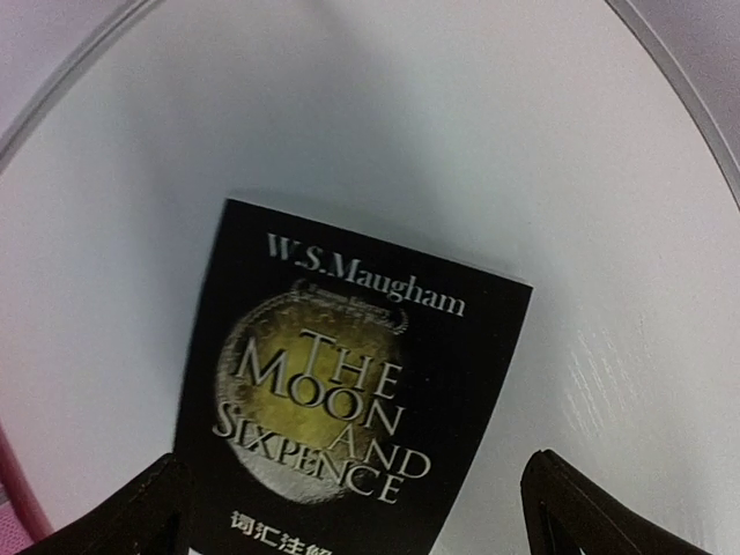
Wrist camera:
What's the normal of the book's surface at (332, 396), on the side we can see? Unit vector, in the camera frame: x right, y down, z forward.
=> [-0.14, 0.01, -0.99]
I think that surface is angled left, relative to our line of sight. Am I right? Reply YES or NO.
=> YES
